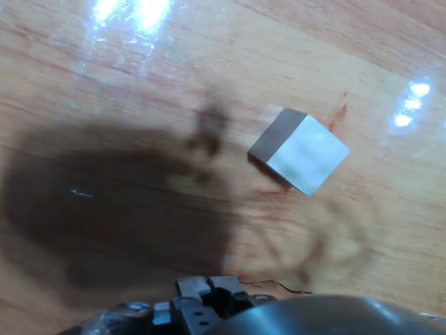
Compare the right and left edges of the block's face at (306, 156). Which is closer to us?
Left

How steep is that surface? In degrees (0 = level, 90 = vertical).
1°

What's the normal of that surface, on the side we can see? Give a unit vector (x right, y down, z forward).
[0.23, 0.23, -0.95]

